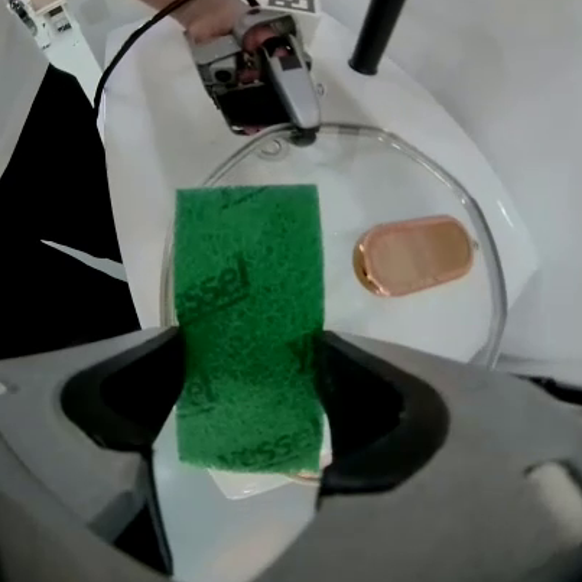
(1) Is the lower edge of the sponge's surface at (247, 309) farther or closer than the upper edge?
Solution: Farther
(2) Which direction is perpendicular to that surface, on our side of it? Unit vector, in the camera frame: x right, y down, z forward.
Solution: [0.17, 0.13, -0.98]
